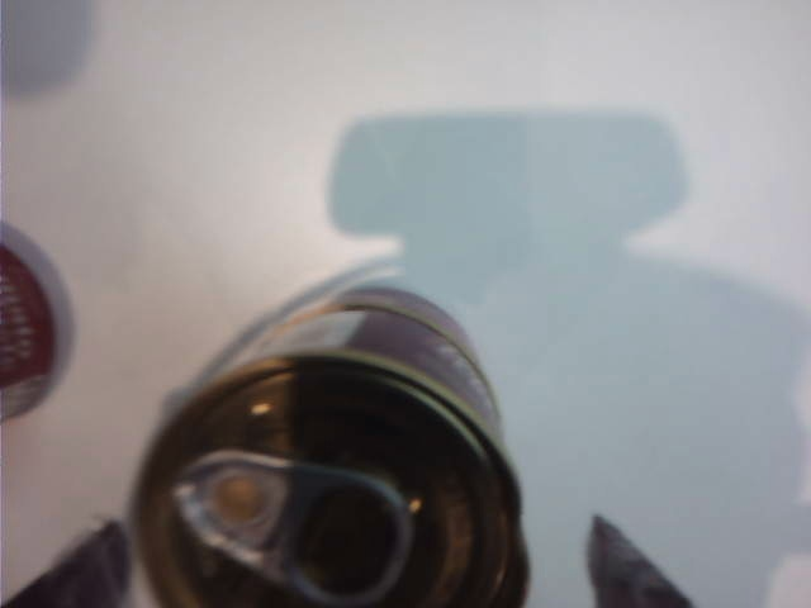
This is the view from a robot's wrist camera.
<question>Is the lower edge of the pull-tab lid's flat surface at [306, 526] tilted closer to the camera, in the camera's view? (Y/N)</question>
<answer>N</answer>
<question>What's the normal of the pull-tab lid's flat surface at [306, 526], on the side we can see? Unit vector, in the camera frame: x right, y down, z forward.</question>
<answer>[-0.06, 0.19, -0.98]</answer>
